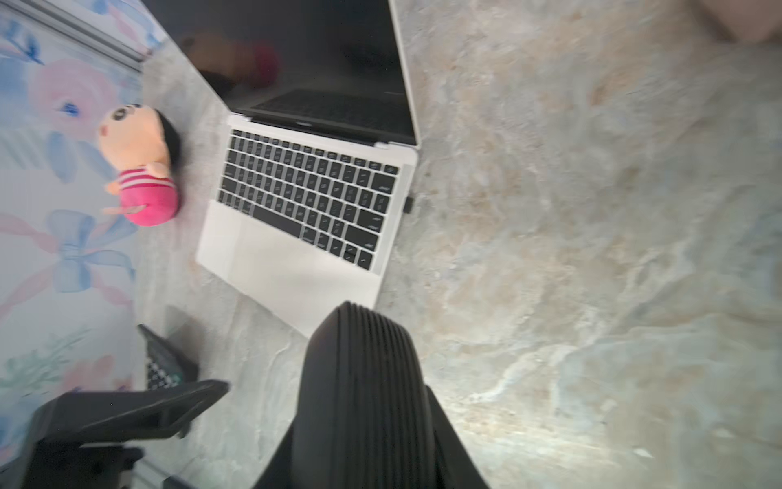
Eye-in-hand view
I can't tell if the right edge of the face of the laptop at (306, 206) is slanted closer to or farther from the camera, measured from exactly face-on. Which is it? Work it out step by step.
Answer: Normal (right, down, forward): [-0.41, -0.04, -0.91]
Result: Closer
